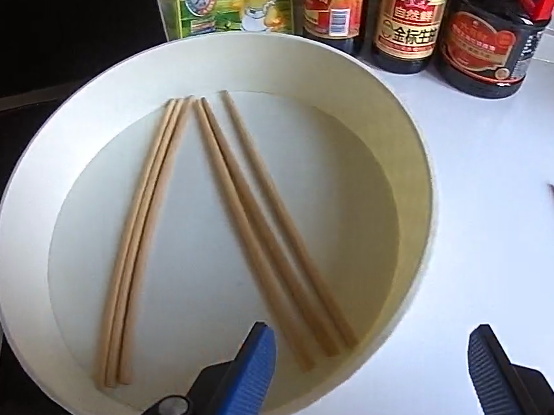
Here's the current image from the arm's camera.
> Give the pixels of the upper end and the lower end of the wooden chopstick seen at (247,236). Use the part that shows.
(196,99) and (309,369)
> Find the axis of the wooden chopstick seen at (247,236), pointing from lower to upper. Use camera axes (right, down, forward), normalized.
[-0.37, -0.77, 0.52]
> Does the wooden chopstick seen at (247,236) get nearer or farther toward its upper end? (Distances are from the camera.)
farther
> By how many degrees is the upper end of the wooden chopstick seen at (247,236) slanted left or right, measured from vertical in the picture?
23° left
